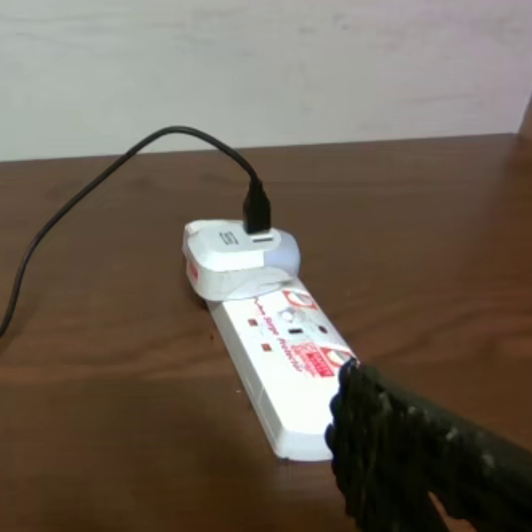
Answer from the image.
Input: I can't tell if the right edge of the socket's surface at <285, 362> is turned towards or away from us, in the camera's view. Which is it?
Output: Away from us.
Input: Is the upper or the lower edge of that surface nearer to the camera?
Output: The lower edge.
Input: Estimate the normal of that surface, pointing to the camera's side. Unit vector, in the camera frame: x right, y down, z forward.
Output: x=0.07, y=-0.81, z=-0.59
